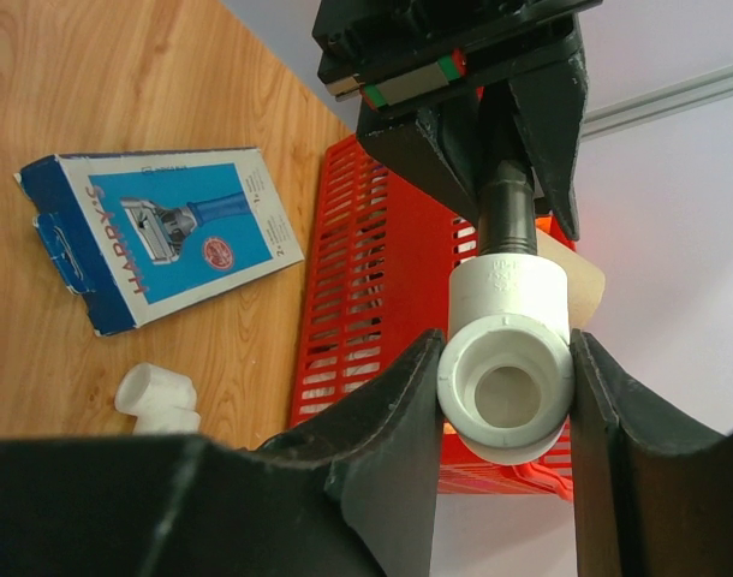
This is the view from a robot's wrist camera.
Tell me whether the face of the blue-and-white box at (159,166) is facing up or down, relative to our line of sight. Up
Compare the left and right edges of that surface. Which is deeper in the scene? Right
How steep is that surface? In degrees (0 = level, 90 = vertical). 1°
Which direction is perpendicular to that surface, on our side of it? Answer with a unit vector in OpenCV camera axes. [0.83, -0.23, -0.51]
